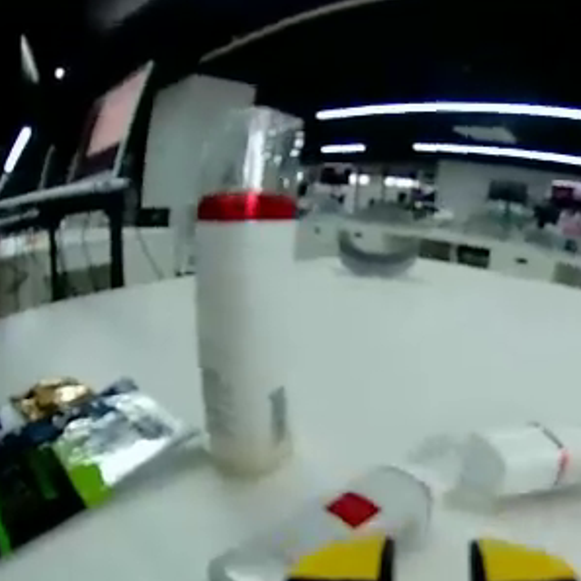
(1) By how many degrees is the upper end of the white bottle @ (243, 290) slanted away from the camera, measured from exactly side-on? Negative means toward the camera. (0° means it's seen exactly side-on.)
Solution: -9
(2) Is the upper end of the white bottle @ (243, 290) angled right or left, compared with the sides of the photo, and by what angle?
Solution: 1 degree right
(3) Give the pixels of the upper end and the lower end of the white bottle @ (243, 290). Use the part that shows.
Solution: (260, 108) and (252, 475)
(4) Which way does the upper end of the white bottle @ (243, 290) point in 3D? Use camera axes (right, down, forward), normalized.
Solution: x=0.03, y=-0.99, z=-0.12
